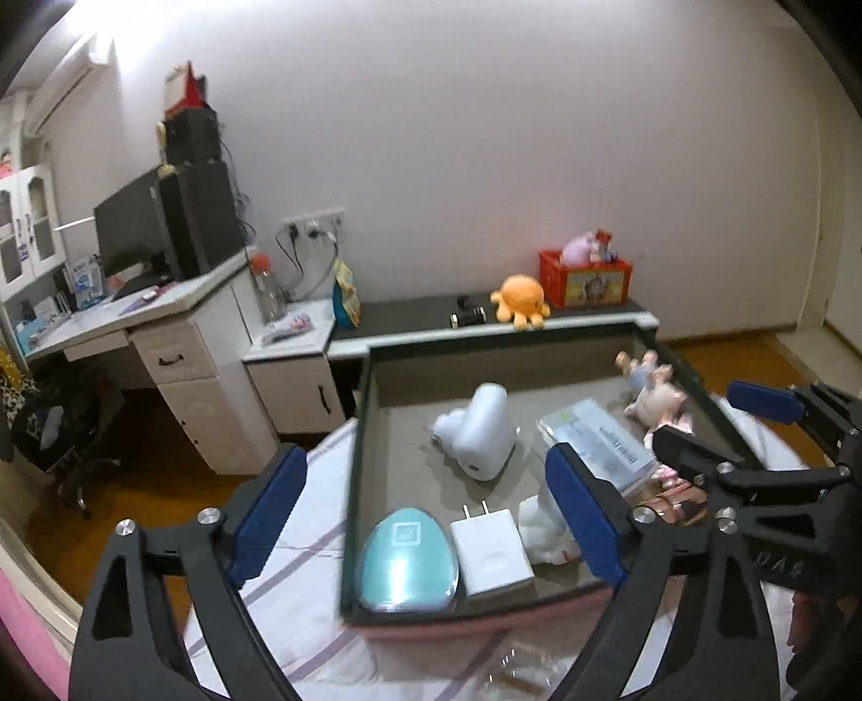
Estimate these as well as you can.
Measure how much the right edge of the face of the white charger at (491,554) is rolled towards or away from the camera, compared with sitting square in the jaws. towards the camera by 6°
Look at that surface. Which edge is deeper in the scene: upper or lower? the upper edge
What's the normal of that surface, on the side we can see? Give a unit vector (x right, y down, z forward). [-0.07, -0.83, -0.55]
